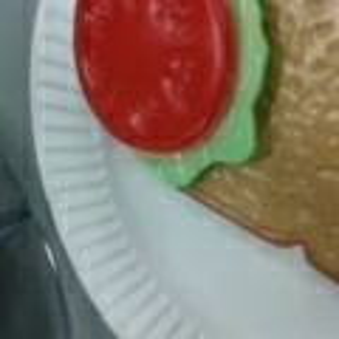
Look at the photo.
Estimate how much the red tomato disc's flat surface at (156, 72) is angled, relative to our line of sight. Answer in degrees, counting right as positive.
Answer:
-42
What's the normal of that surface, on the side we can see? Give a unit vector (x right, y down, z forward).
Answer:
(-0.65, 0.18, -0.74)
